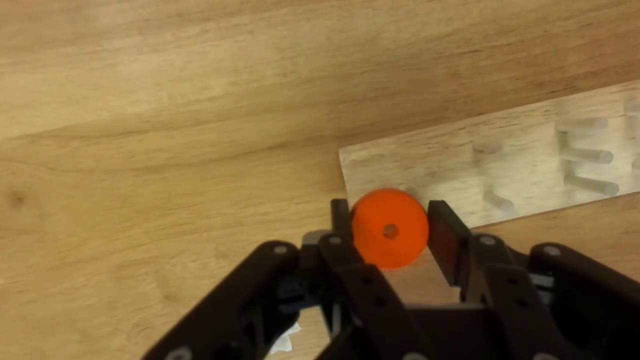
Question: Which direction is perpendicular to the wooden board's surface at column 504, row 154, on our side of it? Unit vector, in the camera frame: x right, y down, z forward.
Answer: (-0.01, 0.14, -0.99)

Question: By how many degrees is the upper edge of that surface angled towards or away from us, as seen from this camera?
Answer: towards by 5°

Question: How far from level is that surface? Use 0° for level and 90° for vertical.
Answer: 1°

